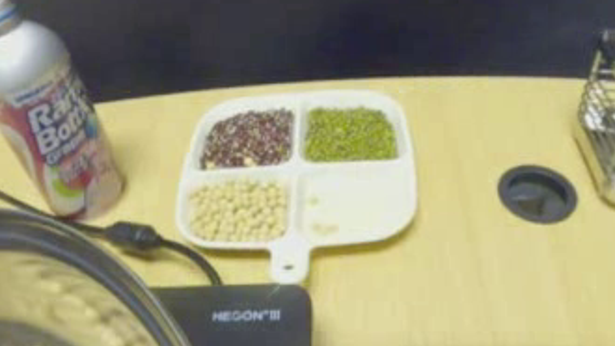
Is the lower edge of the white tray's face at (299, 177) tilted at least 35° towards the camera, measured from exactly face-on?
yes

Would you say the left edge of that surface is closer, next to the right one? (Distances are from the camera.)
no

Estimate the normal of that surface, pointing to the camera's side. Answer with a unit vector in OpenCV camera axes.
(-0.14, -0.71, -0.68)

